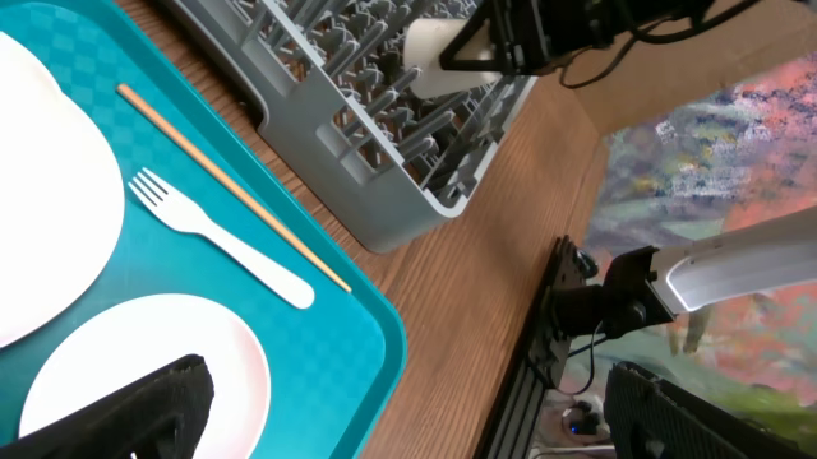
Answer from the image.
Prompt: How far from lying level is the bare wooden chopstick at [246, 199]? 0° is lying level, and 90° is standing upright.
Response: 0°

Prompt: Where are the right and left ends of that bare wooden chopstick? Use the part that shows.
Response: [350, 291] and [119, 85]

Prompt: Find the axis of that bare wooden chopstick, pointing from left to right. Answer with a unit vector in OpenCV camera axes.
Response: x=0.66, y=0.67, z=0.34

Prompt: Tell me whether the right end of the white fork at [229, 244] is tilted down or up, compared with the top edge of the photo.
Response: down

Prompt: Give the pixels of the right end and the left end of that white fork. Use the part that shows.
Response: [313, 301] and [132, 178]

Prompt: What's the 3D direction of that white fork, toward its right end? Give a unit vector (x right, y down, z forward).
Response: x=0.70, y=0.60, z=0.39

